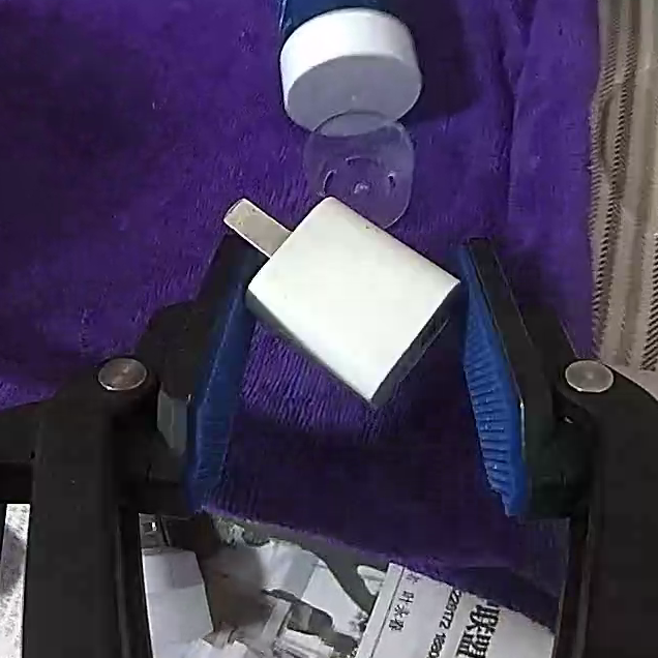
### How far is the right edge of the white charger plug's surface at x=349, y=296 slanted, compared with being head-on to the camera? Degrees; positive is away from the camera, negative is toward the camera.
-7

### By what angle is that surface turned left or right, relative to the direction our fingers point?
9 degrees left.

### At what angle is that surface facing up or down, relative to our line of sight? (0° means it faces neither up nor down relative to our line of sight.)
12 degrees up.

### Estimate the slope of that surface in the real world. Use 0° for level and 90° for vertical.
7 degrees.

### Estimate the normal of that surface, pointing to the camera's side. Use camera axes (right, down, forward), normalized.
[-0.15, -0.15, -0.98]

